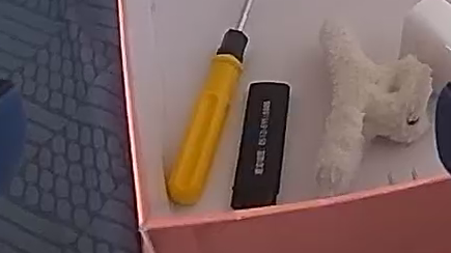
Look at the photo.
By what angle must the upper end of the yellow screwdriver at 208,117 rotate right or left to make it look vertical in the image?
turn it 20° left

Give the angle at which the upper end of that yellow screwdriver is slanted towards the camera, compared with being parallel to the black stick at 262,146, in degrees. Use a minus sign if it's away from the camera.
5

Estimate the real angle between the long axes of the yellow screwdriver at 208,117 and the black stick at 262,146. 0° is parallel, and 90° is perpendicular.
9°

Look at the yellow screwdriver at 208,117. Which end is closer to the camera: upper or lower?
lower

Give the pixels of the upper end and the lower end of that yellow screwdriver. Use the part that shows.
239,29 and 176,206

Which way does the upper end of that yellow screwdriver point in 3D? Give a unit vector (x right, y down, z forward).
(0.28, -0.83, 0.48)

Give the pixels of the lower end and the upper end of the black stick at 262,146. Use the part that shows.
254,211 and 270,81

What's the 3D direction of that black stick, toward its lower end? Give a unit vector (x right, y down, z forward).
(-0.13, 0.82, -0.55)

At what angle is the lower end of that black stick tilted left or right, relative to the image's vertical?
7° left

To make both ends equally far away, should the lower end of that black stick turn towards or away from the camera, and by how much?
turn it 33° away from the camera

